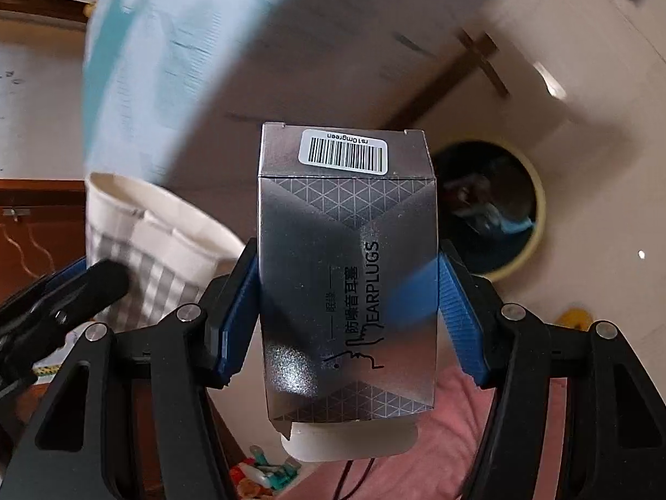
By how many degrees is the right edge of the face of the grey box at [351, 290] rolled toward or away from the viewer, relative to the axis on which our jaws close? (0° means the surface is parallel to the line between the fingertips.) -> 6 degrees away
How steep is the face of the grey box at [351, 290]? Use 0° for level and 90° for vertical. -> 43 degrees
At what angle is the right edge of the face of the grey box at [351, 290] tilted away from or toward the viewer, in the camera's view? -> 7 degrees away
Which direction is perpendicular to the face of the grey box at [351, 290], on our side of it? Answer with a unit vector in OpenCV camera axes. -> [0.06, 0.05, -1.00]
